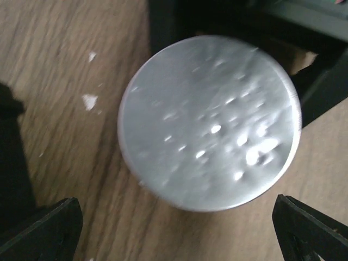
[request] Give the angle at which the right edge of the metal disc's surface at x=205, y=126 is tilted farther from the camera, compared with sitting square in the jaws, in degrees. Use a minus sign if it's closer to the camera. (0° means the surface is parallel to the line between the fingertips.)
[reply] -5
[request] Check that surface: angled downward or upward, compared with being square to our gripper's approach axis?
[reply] Upward
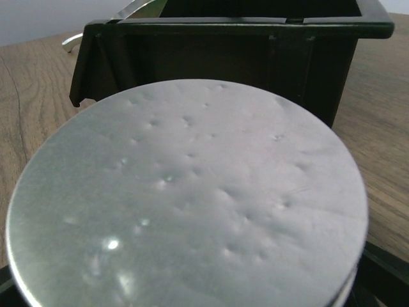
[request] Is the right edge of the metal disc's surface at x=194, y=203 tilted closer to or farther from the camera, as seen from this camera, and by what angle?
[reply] Closer to the camera by 4 degrees
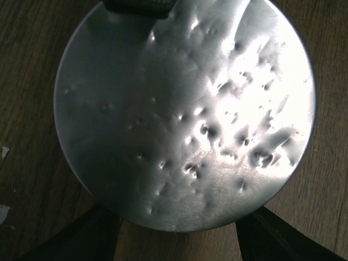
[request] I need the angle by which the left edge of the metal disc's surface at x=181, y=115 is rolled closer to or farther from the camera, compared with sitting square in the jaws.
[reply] Closer to the camera by 1 degree
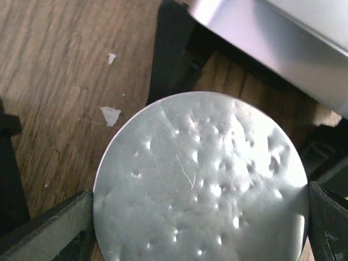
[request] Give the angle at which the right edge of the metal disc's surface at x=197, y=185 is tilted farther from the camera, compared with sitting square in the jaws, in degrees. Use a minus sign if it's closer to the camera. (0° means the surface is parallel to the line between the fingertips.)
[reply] 1
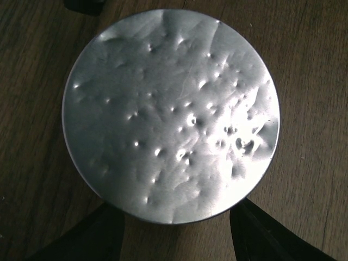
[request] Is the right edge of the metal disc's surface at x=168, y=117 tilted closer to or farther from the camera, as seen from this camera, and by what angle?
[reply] Farther from the camera by 2 degrees
